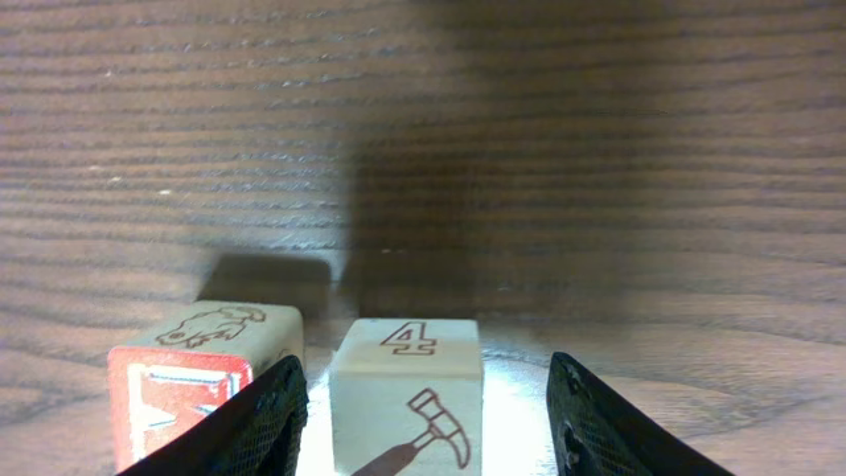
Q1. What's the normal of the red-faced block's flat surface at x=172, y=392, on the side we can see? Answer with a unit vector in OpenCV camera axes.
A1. (-0.11, 0.13, -0.99)

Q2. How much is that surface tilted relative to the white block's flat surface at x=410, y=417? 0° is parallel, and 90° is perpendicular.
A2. 2 degrees

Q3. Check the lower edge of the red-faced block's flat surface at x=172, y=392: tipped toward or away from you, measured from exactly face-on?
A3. away from me

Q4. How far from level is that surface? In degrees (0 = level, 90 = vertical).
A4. 3 degrees

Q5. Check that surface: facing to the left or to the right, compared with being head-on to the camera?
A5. to the left

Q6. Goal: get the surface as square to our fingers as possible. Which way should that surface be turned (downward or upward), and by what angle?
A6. turn it downward by 17 degrees

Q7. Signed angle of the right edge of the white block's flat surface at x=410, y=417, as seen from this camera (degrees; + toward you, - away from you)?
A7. 7

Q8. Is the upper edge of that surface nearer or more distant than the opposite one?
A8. nearer

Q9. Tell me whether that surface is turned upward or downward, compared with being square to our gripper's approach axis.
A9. upward

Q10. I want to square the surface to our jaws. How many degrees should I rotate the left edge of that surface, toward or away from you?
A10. turn it toward me by 5 degrees

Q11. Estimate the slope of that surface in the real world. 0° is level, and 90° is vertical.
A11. 1 degree

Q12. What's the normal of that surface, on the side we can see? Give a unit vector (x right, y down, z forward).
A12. (-0.08, 0.14, -0.99)

